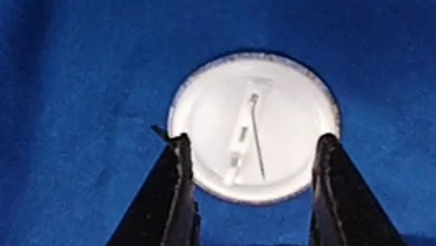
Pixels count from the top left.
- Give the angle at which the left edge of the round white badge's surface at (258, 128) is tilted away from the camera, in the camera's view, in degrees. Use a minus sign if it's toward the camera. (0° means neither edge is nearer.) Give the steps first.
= Normal (right, down, forward): x=-0.11, y=0.41, z=-0.91
Result: 3
